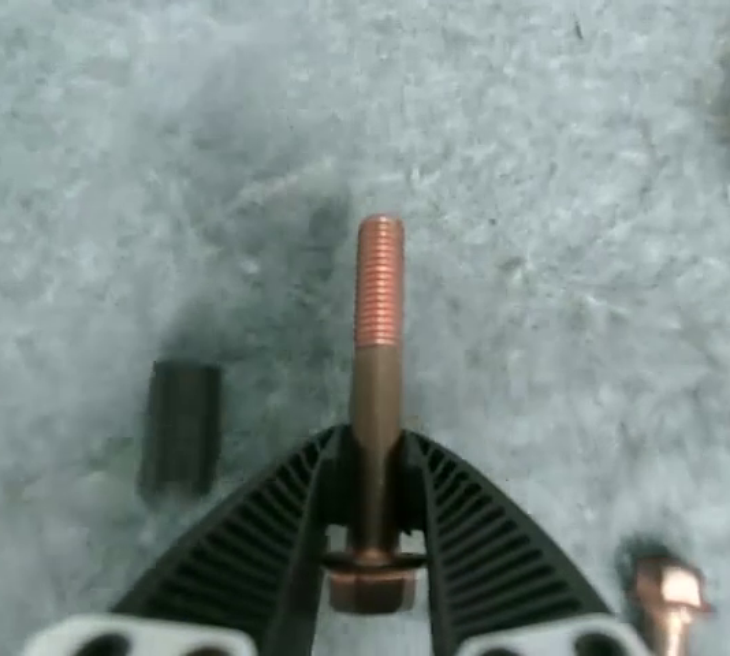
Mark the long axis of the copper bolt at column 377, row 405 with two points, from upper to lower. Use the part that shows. column 381, row 215 and column 372, row 612
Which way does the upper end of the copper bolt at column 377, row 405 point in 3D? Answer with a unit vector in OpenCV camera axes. [0.03, -0.94, 0.34]
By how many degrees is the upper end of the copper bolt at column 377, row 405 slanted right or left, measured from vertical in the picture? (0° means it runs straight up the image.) Right by 1°.
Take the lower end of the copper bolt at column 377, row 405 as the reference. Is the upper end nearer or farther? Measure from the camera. Farther.
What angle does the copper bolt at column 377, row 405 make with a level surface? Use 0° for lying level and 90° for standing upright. 3°.
